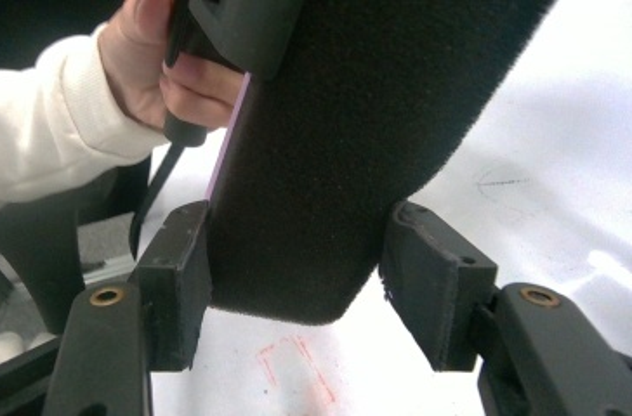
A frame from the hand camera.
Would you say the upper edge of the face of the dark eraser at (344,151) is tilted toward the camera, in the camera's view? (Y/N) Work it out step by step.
Normal (right, down, forward): (0.10, 0.47, -0.87)
Result: Y

